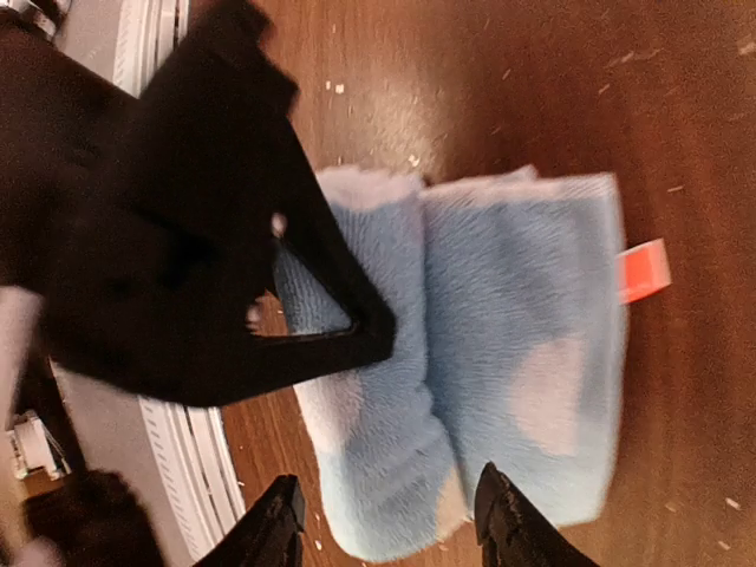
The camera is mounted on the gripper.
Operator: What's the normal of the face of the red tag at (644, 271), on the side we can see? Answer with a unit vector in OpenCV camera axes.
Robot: (-0.48, 0.12, -0.87)
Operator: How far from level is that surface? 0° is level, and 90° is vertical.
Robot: 3 deg
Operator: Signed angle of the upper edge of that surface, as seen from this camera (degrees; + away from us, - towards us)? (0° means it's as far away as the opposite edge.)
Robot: -5
